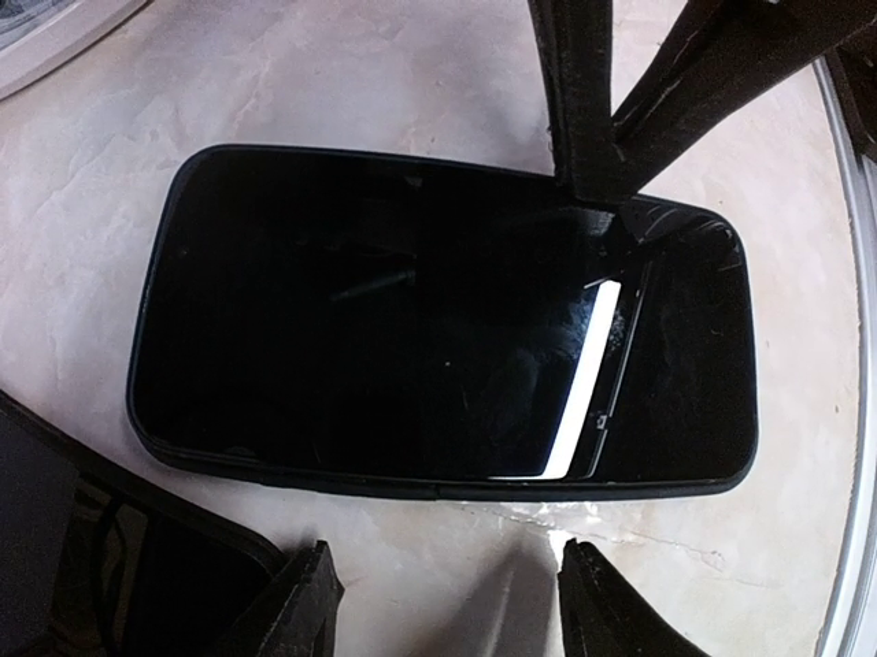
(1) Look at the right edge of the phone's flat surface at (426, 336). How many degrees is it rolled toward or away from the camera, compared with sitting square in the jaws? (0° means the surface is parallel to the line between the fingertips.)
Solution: 7 degrees away.
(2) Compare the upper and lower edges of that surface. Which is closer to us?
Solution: Lower.
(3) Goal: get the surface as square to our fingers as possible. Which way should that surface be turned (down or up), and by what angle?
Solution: Turn it 42 degrees down.
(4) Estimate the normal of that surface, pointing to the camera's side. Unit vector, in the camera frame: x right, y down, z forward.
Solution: (0.10, -0.27, -0.96)
